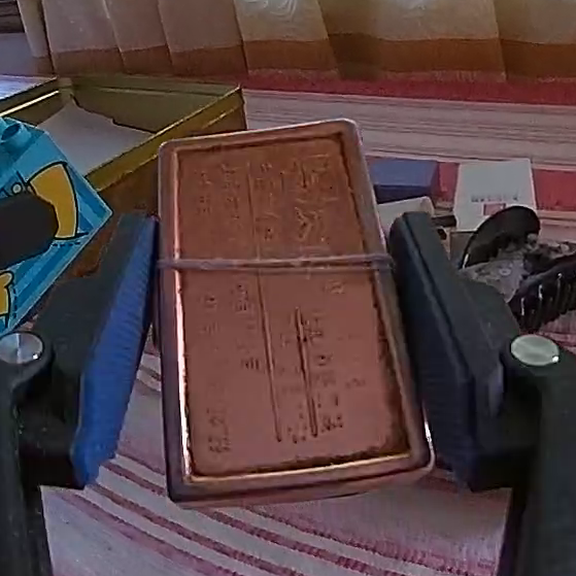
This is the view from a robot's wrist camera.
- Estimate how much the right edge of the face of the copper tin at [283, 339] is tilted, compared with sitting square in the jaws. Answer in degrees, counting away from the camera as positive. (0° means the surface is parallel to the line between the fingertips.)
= -5
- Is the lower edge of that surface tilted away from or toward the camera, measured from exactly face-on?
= toward
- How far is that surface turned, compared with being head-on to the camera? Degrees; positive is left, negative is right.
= 4
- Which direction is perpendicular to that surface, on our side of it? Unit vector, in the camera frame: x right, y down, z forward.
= x=-0.06, y=-0.46, z=-0.89
